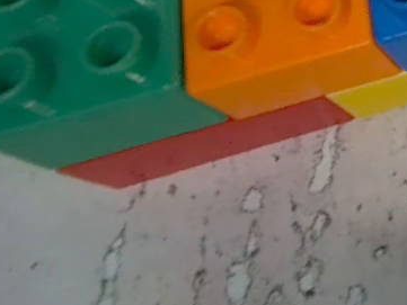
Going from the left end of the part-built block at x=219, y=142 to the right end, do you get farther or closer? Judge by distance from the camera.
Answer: Closer
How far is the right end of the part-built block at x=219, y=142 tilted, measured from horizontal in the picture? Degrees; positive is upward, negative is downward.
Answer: 16
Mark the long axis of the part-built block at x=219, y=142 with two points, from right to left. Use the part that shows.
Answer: x=348, y=105 and x=64, y=186
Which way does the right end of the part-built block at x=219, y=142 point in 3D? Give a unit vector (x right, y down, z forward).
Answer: x=0.89, y=-0.21, z=-0.40
